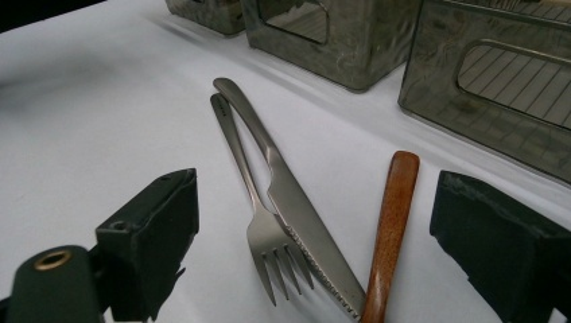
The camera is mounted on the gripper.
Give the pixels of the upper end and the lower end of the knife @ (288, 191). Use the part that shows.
(226, 73) and (355, 320)

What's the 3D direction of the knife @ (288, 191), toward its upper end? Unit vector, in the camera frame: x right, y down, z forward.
[-0.37, -0.66, 0.65]

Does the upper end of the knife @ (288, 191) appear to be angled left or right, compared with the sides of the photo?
left

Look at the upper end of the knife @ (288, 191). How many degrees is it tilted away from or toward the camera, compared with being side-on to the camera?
44° away

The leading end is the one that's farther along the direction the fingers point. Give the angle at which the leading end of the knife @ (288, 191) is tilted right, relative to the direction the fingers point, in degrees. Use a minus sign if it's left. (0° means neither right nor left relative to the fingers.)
-24

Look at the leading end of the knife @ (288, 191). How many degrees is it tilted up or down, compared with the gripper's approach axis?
28° up

